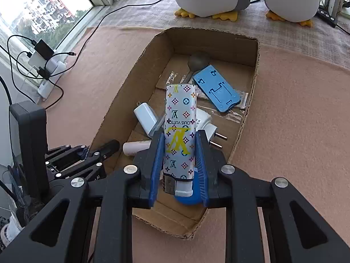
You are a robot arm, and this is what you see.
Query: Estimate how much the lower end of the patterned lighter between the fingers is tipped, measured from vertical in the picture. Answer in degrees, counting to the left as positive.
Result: 4
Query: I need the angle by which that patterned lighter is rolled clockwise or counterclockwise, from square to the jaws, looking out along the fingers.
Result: 5 degrees clockwise
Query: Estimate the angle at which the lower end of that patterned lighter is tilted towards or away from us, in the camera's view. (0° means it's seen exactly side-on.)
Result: 6 degrees away from us
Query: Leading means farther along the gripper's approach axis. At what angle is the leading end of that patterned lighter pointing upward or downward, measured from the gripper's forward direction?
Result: 64 degrees upward
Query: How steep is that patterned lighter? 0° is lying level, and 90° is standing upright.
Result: 18 degrees
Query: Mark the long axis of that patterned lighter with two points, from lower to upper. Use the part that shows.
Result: (175, 196) and (184, 83)
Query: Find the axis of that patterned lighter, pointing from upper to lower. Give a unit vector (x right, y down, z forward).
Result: [-0.08, 1.00, 0.04]
